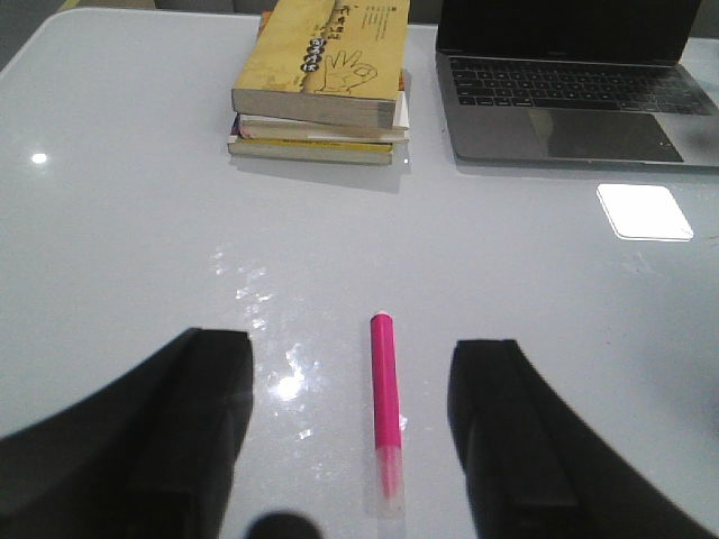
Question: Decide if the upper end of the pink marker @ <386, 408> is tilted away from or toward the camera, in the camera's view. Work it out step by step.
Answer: Ends: upper <380, 311>; lower <392, 517>
Axis, lower to upper (right, down, forward): x=-0.02, y=-0.79, z=0.61
Result: away from the camera

